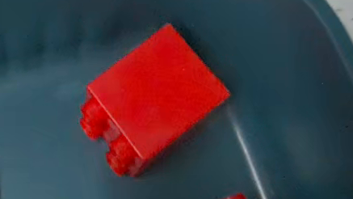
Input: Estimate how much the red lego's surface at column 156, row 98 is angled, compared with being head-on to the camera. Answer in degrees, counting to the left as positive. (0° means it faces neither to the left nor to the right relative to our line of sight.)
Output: -9
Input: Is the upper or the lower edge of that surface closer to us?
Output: The lower edge.
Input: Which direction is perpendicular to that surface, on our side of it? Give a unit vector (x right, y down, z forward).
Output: (0.18, -0.25, -0.95)
